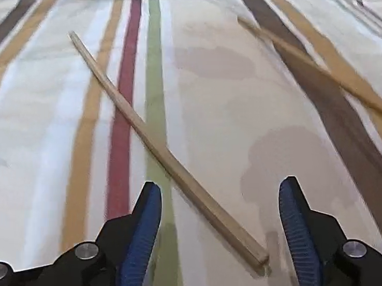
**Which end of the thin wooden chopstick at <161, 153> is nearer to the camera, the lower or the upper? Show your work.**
Ends: upper <68, 33>; lower <263, 265>
Axis, lower to upper (right, down, forward): [-0.57, -0.60, 0.56]
Result: the lower end

